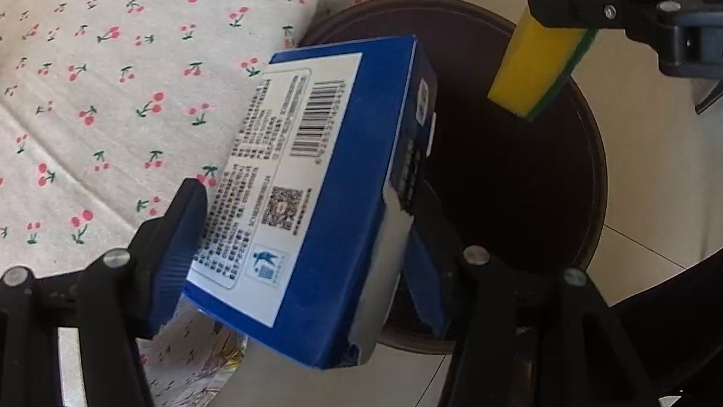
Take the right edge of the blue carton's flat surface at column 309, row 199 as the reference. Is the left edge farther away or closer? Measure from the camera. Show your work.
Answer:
Normal (right, down, forward): (-0.38, -0.27, -0.88)
Result: farther away
